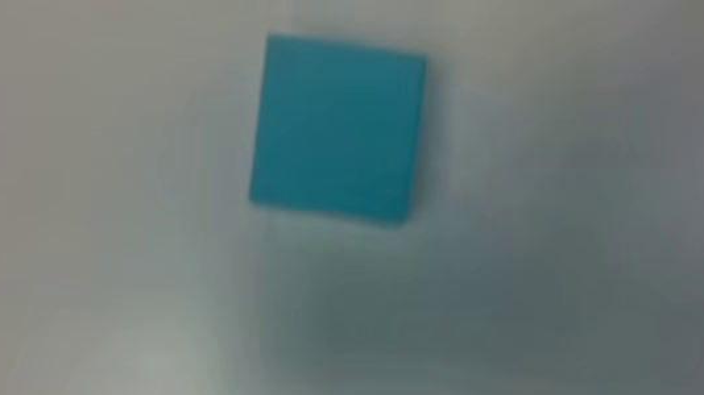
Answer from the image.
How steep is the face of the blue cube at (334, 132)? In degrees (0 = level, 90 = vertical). 1 deg
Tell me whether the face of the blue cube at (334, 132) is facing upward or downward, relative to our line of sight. up
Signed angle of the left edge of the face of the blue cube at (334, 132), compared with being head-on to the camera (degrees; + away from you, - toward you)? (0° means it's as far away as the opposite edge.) 2
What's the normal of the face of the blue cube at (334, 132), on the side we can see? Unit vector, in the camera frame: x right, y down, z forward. [0.00, -0.10, -1.00]
